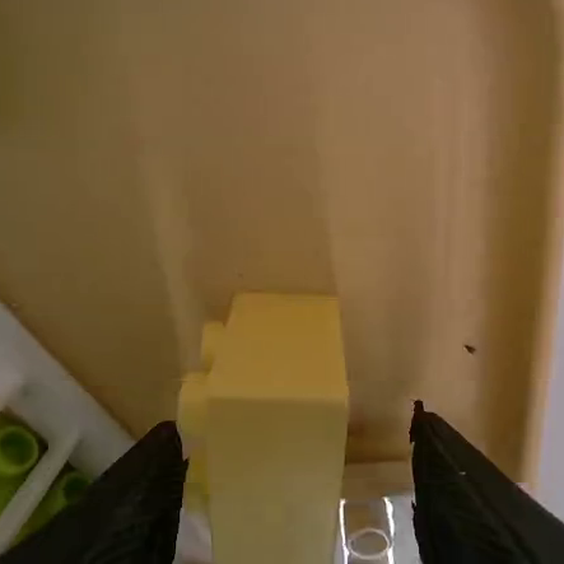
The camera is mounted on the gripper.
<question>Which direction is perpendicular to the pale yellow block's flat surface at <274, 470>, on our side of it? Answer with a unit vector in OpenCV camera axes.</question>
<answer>(-0.08, 0.41, -0.91)</answer>
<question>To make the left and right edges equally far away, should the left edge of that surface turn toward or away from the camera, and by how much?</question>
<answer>Turn it toward the camera by 7 degrees</answer>
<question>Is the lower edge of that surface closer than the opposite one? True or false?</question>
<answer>False</answer>
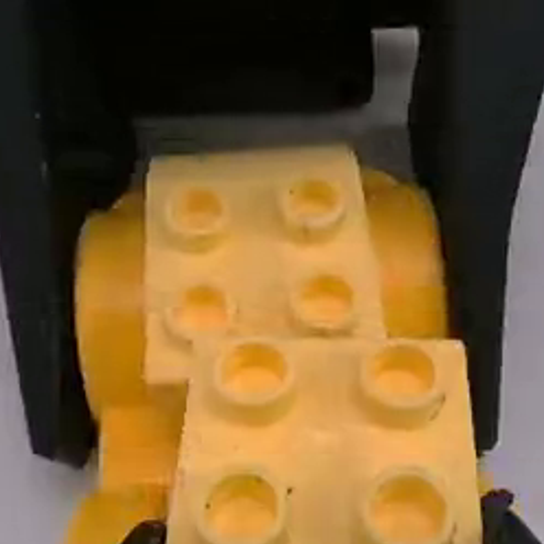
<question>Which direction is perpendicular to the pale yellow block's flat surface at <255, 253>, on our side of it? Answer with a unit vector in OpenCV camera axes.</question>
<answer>(-0.08, -0.50, -0.86)</answer>
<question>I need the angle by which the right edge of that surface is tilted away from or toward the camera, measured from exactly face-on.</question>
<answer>Toward the camera by 6 degrees</answer>
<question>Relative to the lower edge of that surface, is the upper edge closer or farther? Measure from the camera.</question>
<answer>Farther</answer>
